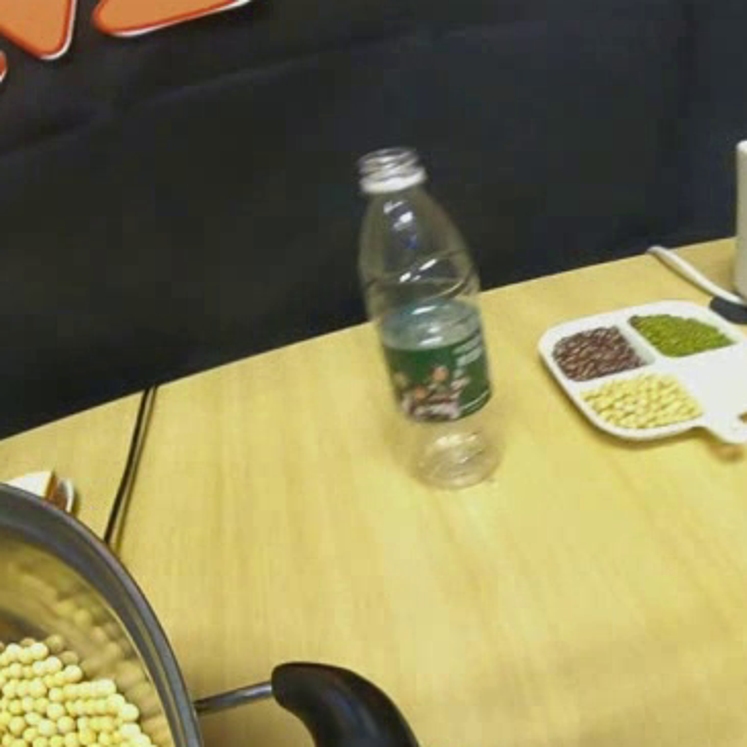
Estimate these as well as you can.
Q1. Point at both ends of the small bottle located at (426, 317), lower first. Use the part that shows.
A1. (455, 487) and (387, 149)

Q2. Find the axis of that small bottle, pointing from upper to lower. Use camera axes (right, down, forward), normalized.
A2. x=0.18, y=0.89, z=0.42

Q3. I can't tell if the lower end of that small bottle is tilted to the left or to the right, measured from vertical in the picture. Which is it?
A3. Right.

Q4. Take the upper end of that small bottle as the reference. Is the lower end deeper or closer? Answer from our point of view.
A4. Deeper.

